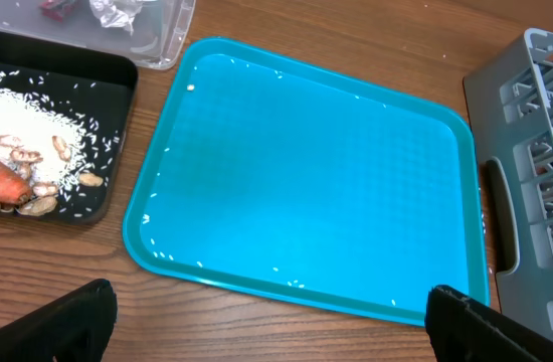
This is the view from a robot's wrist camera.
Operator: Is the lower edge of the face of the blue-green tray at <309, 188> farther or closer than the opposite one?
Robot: closer
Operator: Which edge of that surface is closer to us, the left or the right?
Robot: the left edge
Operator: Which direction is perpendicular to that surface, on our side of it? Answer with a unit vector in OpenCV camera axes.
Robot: (0.24, -0.36, -0.90)
